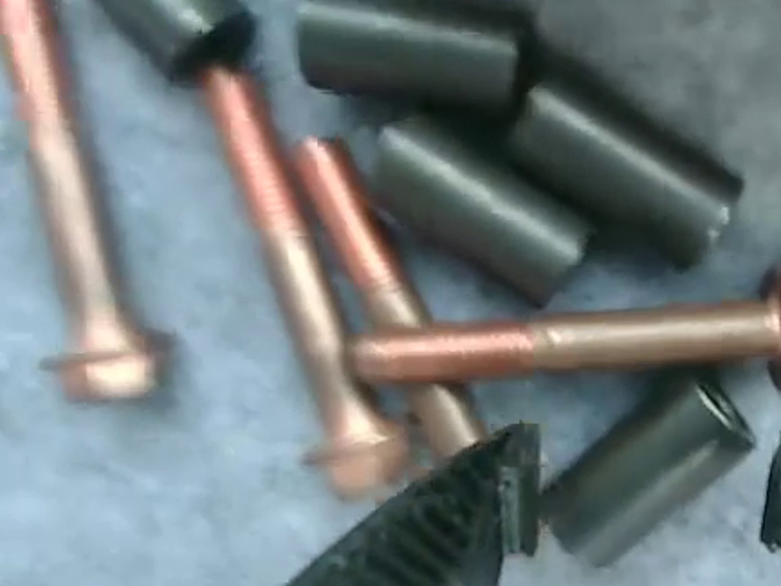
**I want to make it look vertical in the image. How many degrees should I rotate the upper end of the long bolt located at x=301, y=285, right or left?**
Turn it 19° right

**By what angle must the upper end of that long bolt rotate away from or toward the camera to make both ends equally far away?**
Turn it 4° toward the camera

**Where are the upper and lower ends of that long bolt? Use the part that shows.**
x=225, y=64 and x=371, y=492

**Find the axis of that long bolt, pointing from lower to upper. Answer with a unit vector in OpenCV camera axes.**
[-0.31, -0.95, 0.03]

